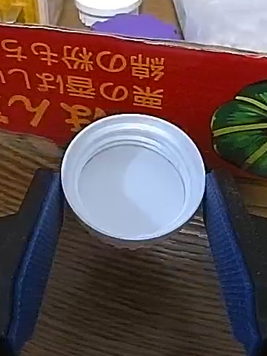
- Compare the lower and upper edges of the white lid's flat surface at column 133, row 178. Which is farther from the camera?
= upper
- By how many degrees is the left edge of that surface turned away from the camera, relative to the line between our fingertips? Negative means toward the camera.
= 0
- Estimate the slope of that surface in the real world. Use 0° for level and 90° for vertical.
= 9°
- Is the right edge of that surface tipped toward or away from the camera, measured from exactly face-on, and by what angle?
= away by 1°
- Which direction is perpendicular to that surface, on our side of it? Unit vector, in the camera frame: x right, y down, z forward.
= (0.01, -0.43, -0.90)
